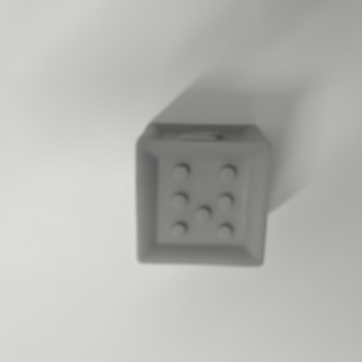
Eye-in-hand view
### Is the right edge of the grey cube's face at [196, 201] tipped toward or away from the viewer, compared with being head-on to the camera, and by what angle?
away from the viewer by 2°

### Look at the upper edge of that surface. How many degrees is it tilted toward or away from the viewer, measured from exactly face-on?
toward the viewer by 18°

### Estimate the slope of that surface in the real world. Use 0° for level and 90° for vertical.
2°

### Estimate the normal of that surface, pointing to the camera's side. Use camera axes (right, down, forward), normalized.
x=0.00, y=0.26, z=-0.97

